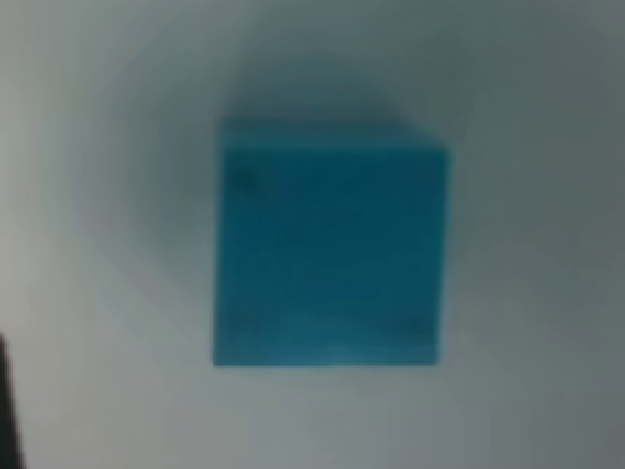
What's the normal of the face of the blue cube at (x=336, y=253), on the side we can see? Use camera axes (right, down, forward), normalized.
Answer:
x=0.10, y=0.17, z=-0.98
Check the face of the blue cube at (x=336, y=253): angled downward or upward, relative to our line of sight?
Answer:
Downward.
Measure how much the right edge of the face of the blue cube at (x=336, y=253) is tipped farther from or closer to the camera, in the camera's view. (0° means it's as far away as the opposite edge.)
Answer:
7 deg farther from the camera.
